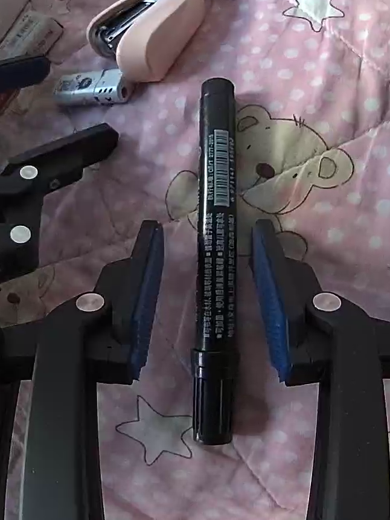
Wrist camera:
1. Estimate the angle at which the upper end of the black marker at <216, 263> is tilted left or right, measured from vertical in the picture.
1° right.
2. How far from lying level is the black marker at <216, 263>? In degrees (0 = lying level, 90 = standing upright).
0°.
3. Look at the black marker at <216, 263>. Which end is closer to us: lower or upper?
Lower.
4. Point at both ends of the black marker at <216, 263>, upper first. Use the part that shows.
<217, 78> and <213, 444>
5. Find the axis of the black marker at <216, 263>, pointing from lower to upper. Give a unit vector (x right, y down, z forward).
(0.02, -0.99, 0.13)
